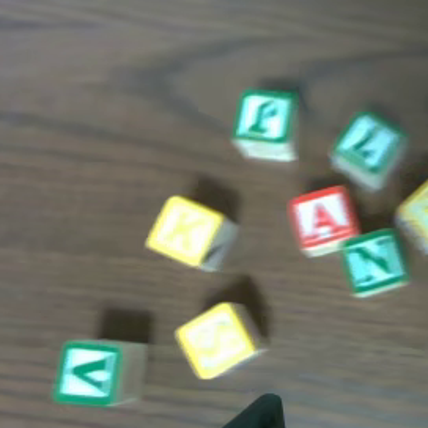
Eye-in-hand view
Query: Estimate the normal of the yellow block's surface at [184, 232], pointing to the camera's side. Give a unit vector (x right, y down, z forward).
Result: x=-0.34, y=-0.19, z=-0.92
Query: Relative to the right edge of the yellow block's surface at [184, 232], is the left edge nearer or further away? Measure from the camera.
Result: further away
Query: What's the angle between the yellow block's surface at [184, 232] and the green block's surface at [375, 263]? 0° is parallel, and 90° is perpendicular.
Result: 3°
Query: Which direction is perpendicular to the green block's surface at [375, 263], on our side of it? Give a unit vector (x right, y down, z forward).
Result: x=-0.29, y=-0.20, z=-0.94
